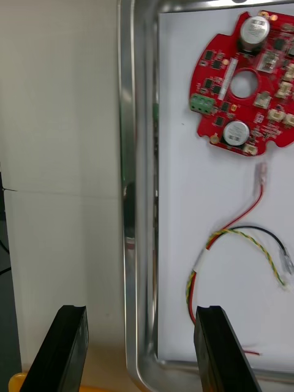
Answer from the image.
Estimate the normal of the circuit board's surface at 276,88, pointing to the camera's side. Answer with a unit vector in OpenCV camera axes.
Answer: [-0.31, 0.17, -0.94]
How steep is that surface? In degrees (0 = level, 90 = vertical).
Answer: 10 degrees
